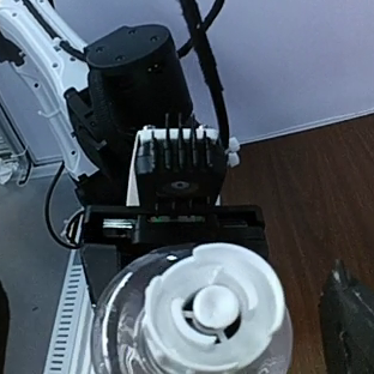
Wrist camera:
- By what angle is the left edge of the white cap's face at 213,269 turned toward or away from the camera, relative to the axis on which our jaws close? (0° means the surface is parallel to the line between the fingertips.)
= toward by 1 degree
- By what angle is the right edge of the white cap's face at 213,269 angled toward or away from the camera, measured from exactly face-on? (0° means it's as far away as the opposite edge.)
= away by 7 degrees
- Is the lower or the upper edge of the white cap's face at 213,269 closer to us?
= lower
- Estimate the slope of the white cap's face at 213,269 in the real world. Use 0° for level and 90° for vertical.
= 29 degrees
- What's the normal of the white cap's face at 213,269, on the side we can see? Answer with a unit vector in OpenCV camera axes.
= (0.06, -0.35, -0.94)
